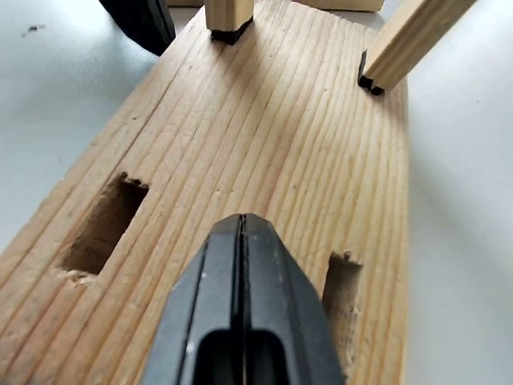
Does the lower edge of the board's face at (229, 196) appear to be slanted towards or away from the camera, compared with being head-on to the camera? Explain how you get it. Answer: Normal (right, down, forward): [0.16, -0.45, -0.88]
Result: towards
